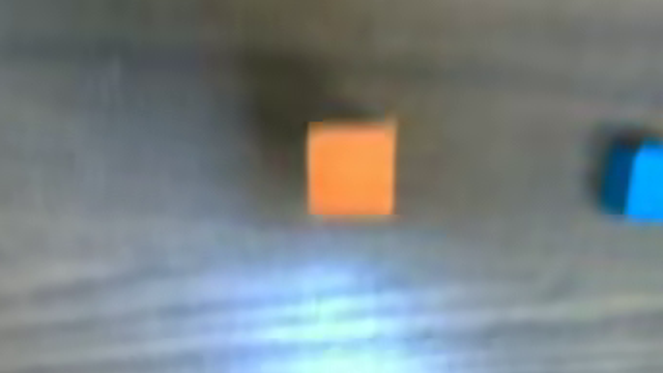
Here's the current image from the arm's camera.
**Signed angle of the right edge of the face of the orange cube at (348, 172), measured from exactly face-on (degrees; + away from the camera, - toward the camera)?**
-1

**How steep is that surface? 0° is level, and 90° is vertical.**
7 deg.

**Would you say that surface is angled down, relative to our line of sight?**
Yes.

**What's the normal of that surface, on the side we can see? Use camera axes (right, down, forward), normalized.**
x=-0.05, y=0.17, z=-0.98

